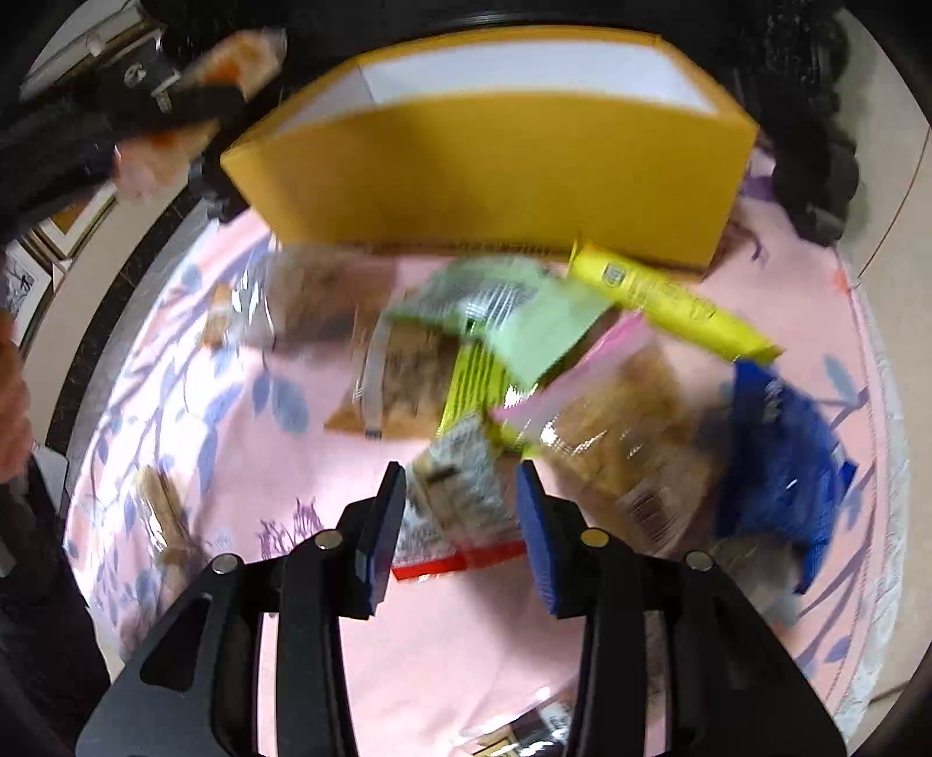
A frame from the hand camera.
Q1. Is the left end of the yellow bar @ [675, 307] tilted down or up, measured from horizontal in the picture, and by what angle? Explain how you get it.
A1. Ends: left [569, 256]; right [774, 368]
Result: 29° up

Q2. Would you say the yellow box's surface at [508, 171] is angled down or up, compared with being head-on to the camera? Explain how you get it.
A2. Normal (right, down, forward): (-0.24, 0.90, -0.37)
Result: Down

